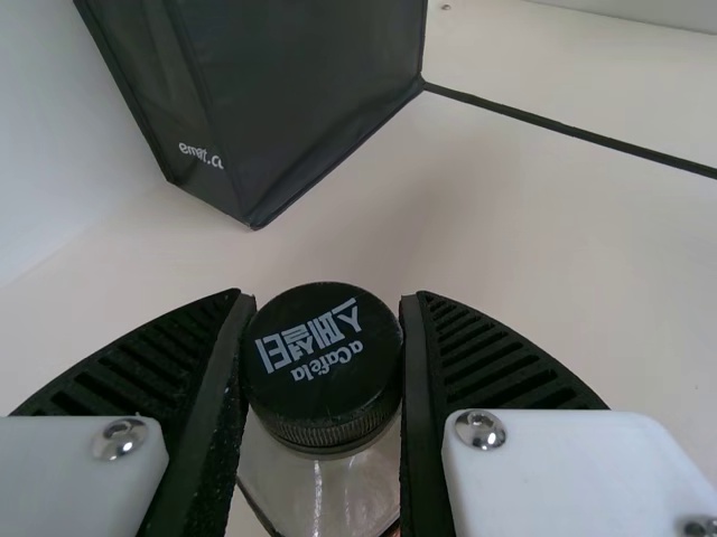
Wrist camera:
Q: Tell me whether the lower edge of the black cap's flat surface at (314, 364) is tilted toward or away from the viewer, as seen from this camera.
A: toward the viewer
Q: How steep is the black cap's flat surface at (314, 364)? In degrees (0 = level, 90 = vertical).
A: 2 degrees
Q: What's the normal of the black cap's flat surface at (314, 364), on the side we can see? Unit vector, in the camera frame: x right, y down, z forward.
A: x=-0.04, y=-0.60, z=-0.80
